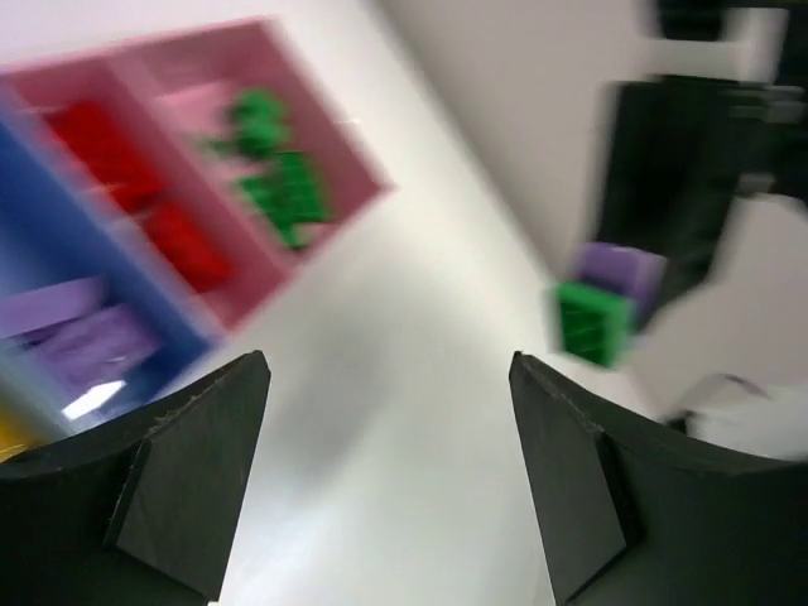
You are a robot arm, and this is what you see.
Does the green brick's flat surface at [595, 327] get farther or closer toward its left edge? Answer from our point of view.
Farther.
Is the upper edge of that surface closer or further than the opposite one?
Closer.
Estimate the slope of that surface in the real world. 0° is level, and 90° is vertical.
81 deg.
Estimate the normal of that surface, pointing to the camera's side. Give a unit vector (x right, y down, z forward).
[-0.49, 0.58, -0.65]
